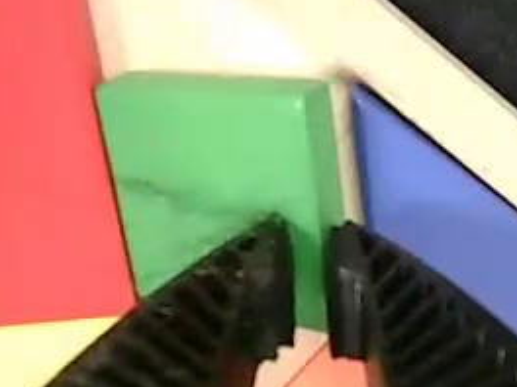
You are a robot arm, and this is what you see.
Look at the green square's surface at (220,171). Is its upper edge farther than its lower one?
nope

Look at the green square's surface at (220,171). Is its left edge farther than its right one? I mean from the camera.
yep

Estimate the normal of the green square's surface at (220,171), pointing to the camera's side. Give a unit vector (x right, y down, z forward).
(-0.30, 0.46, -0.83)

